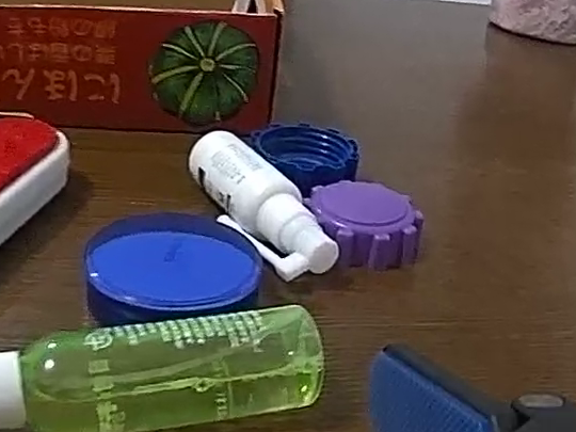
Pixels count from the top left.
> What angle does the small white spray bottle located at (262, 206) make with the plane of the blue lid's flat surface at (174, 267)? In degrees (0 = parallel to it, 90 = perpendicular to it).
9°
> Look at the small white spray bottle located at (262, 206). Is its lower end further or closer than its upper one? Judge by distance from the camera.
closer
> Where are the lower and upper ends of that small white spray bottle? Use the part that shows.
(322, 276) and (202, 136)
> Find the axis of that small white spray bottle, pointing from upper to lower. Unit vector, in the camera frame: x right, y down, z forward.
(0.51, 0.57, -0.65)
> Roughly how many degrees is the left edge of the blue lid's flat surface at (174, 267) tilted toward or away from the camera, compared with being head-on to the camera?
4° toward the camera
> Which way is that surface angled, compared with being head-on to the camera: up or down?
up
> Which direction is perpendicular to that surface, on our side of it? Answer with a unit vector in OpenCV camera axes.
(0.10, -0.88, -0.46)
